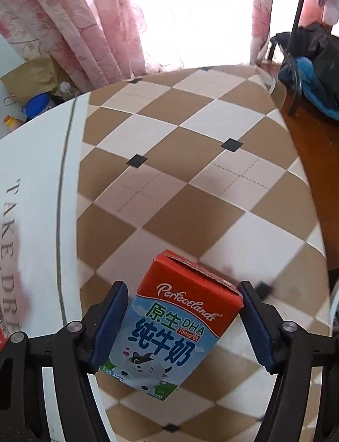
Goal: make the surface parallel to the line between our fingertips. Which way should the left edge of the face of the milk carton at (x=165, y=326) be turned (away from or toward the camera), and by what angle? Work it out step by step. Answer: Normal (right, down, forward): x=-0.10, y=0.01, z=-0.99
Line between the fingertips: x=1.00, y=0.00, z=-0.05
Result: Turn it toward the camera by 3 degrees
